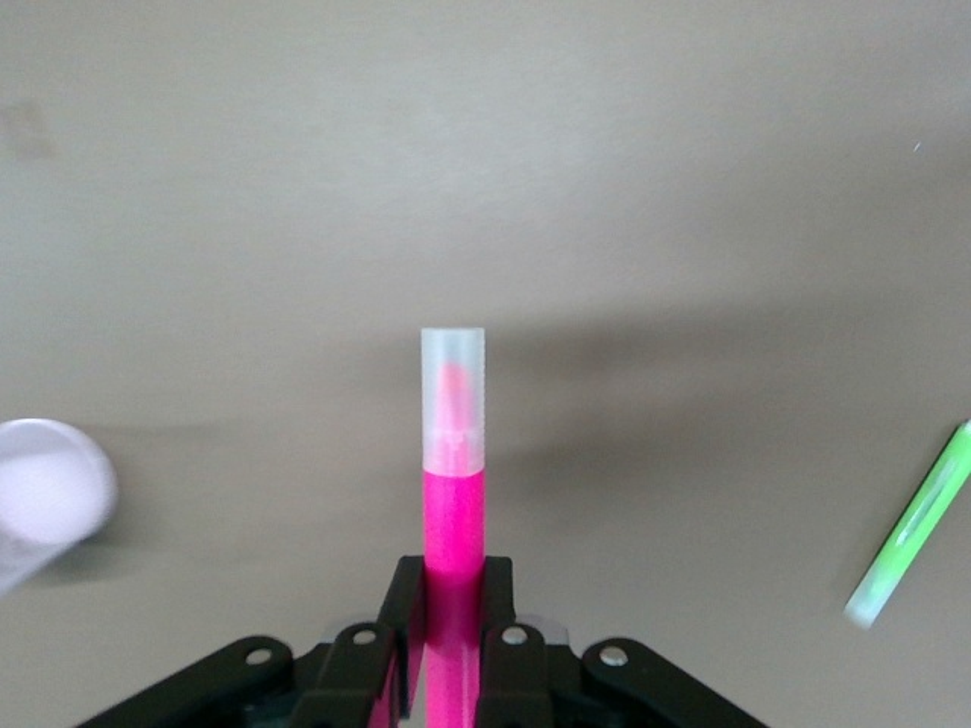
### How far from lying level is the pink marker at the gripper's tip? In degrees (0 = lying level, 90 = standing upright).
10°

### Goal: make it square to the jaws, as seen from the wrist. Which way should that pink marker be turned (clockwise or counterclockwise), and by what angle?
Turn it counterclockwise by 2°

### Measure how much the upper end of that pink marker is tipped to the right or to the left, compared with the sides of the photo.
0°

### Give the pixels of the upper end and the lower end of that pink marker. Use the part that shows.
x=455, y=329 and x=454, y=727

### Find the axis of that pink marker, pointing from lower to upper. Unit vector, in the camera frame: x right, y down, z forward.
[0.01, -1.00, -0.04]

